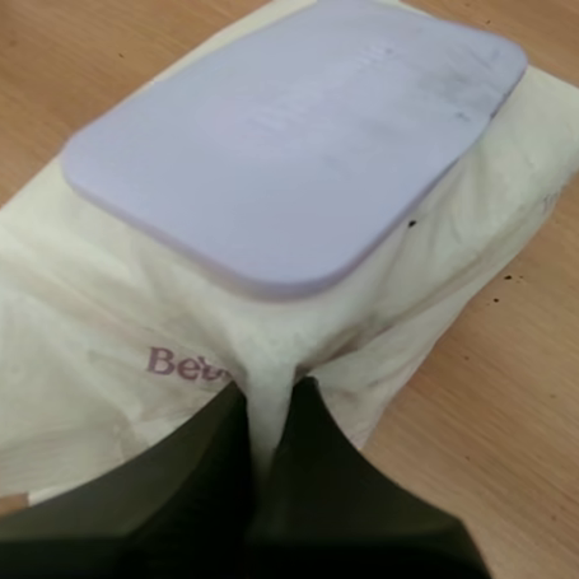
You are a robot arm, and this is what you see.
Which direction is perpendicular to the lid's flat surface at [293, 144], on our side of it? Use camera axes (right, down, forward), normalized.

x=0.04, y=-0.56, z=-0.83

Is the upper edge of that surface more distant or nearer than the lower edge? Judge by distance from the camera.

more distant

